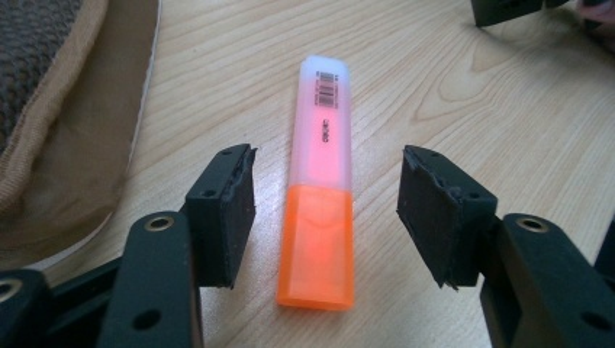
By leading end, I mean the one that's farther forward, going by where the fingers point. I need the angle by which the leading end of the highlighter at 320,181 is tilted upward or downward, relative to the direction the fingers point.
38° up.
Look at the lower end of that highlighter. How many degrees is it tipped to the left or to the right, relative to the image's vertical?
1° left.
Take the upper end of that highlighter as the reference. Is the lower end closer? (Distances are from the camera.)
Yes.
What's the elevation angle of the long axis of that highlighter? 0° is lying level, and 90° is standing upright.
1°.
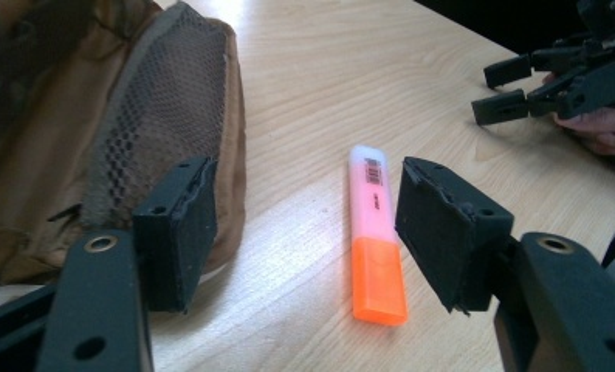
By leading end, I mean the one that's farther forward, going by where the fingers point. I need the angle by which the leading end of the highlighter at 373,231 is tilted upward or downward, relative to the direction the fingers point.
28° up.
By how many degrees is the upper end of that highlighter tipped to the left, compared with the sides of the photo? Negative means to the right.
5
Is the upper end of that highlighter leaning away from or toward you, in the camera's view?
Away.
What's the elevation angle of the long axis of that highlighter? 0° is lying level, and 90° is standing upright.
1°.
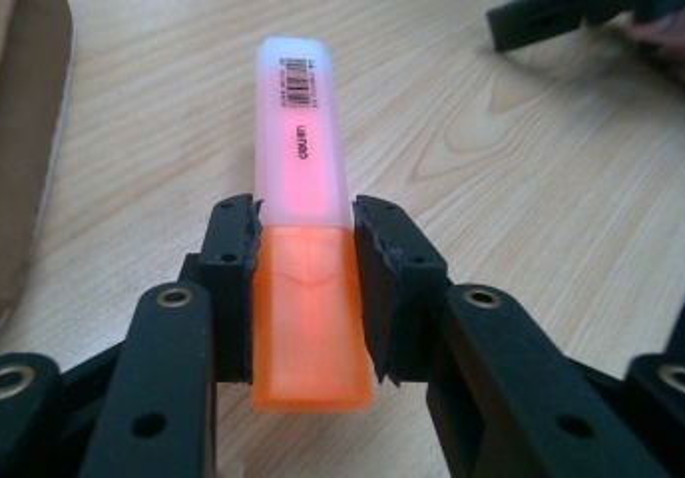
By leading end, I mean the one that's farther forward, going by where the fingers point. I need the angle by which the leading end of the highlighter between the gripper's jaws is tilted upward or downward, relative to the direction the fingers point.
45° up.
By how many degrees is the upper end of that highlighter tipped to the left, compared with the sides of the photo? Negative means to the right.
2
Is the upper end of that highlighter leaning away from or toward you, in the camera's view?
Away.
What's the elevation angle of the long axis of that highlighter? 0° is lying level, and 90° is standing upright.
7°.
